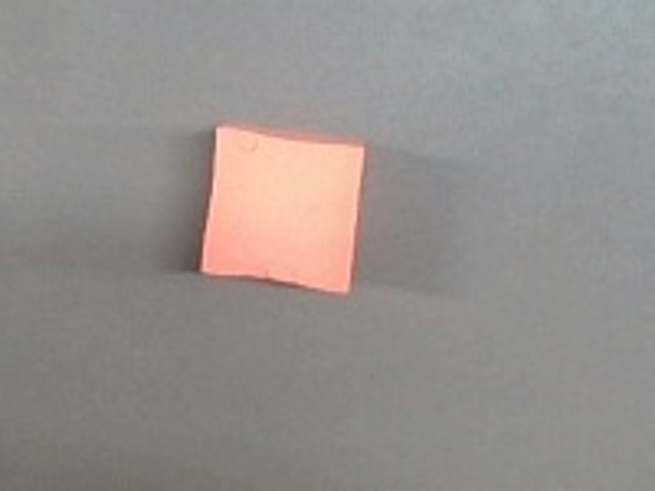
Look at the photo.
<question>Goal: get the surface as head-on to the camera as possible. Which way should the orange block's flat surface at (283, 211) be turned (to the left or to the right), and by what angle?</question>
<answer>Turn it 6° right</answer>
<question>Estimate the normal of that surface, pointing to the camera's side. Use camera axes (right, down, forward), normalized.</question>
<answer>[-0.07, 0.02, -1.00]</answer>
